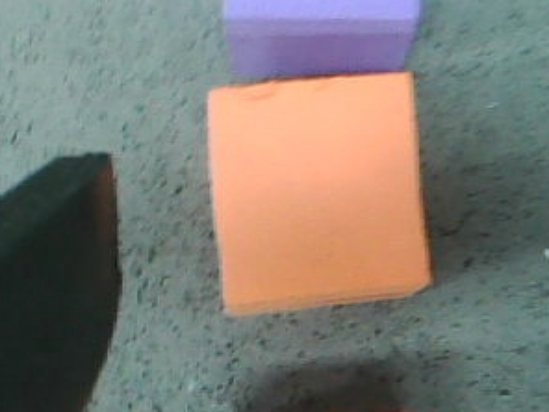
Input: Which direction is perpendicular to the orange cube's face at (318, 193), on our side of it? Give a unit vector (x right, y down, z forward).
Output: [-0.04, -0.15, -0.99]
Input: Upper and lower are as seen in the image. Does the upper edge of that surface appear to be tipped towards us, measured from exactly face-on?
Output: nope
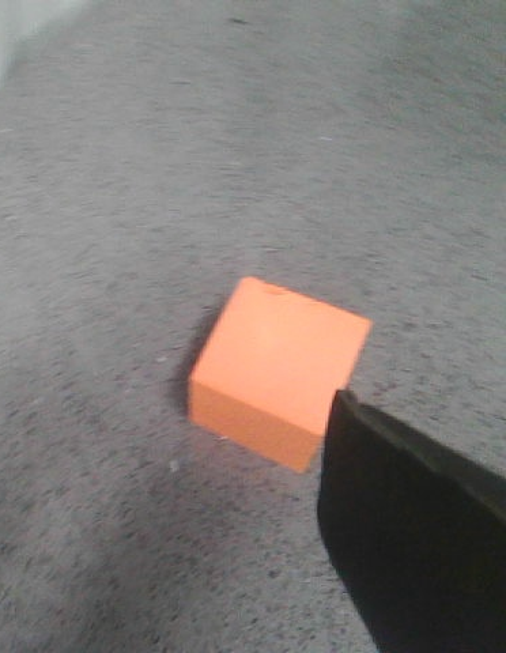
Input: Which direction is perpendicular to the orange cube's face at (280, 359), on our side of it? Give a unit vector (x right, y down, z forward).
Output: [0.08, -0.46, -0.88]
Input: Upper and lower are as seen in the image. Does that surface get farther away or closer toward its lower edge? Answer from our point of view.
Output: closer
